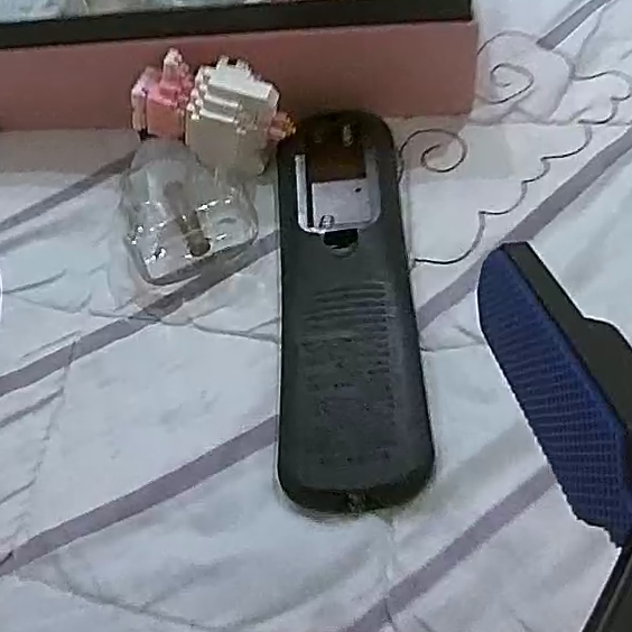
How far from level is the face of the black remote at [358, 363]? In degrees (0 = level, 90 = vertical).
3 degrees.

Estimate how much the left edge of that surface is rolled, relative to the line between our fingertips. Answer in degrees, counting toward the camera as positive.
-12

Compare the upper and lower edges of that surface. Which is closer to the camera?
Lower.

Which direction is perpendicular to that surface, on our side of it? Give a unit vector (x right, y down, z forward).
x=-0.12, y=-0.44, z=-0.89

